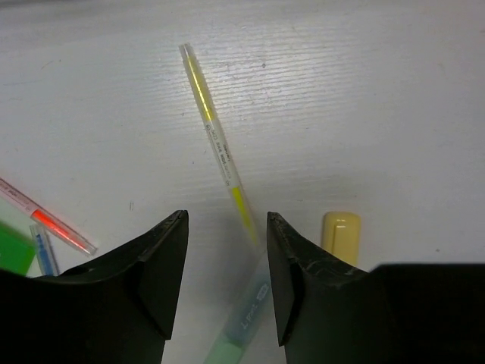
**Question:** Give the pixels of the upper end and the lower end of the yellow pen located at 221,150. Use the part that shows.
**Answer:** 183,44 and 256,247

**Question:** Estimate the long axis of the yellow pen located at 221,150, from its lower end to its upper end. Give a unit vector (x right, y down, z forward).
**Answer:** [-0.33, -0.94, -0.12]

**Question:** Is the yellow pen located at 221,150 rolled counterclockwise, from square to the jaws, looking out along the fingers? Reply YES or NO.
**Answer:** YES

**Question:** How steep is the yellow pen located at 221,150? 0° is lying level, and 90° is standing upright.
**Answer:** 1°

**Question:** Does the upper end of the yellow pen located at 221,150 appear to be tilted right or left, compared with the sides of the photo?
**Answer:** left

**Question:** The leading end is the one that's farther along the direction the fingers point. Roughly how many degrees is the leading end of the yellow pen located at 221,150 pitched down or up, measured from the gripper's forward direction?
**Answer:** up by 47°

